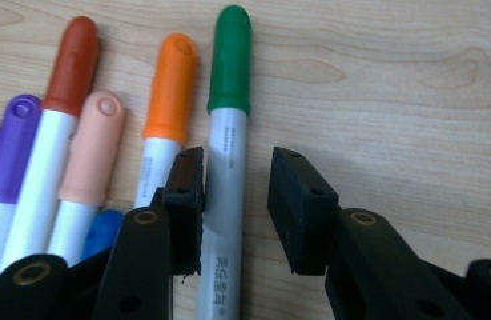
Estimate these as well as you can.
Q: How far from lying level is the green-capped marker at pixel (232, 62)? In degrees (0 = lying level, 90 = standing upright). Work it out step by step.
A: Ends: upper (235, 6); lower (229, 113)
Axis, lower to upper (right, down, forward): [0.04, -0.97, 0.25]
Up: [-0.03, -0.20, -0.98]
Result: 3 degrees.
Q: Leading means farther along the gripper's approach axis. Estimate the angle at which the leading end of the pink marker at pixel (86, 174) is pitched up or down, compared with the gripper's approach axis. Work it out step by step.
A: Ends: upper (110, 93); lower (60, 263)
Axis, lower to upper (right, down, forward): [0.18, -0.96, 0.21]
Fingers: [-0.12, -0.31, 0.94]
Result: 61 degrees up.
